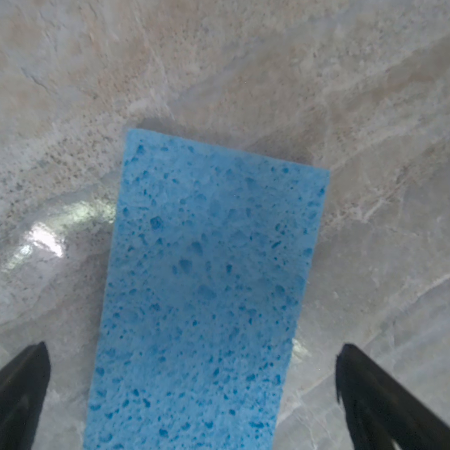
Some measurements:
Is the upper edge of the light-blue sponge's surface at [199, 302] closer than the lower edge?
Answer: yes
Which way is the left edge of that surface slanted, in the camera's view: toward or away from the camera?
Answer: toward the camera
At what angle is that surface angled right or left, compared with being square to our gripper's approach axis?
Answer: 6 degrees right
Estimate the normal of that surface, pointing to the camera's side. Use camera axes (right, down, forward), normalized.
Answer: (0.23, 0.24, -0.94)
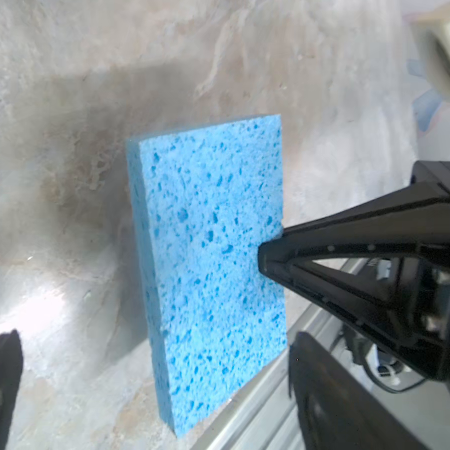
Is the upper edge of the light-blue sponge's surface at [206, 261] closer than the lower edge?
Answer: yes
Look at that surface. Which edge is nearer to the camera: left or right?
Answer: the left edge
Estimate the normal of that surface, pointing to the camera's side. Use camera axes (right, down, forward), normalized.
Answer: (0.69, 0.25, -0.67)
